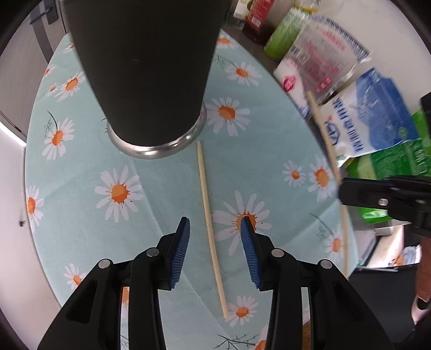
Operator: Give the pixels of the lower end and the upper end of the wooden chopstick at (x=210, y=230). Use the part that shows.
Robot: (x=225, y=318) and (x=197, y=140)
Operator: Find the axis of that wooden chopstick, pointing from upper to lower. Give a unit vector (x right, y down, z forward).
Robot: x=0.15, y=0.96, z=-0.24
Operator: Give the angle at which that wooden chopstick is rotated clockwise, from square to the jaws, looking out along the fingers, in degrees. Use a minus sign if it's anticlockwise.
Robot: -10
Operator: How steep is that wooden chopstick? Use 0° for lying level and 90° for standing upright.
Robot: 0°
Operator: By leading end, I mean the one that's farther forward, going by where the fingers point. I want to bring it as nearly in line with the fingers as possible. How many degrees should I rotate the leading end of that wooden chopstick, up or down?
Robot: turn it 62° down
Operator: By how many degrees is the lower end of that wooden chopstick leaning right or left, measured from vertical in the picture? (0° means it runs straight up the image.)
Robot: 9° right
